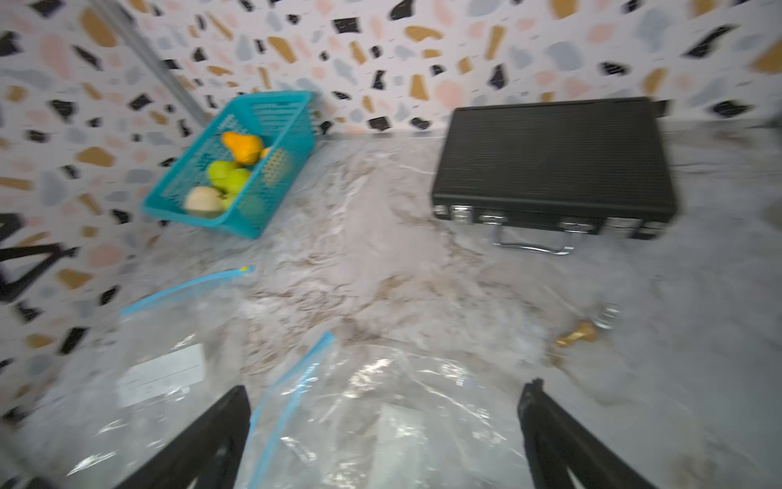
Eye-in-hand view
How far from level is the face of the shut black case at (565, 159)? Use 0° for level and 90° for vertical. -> 1 deg
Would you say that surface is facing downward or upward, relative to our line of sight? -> Up
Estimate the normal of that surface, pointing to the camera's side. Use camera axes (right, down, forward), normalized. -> (-0.26, -0.51, -0.82)
